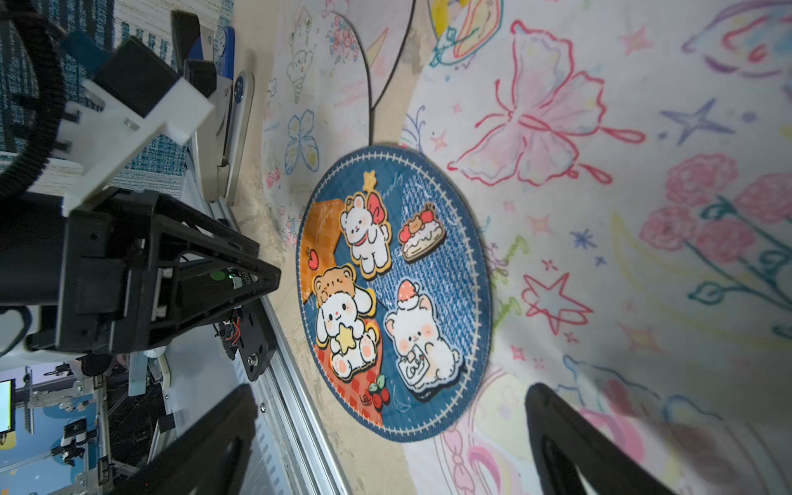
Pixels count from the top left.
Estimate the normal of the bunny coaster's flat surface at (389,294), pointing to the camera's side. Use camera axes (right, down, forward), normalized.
(-0.65, 0.03, -0.76)
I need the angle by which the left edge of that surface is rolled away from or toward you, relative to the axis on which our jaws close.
42° away
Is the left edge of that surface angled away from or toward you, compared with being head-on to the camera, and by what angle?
43° away
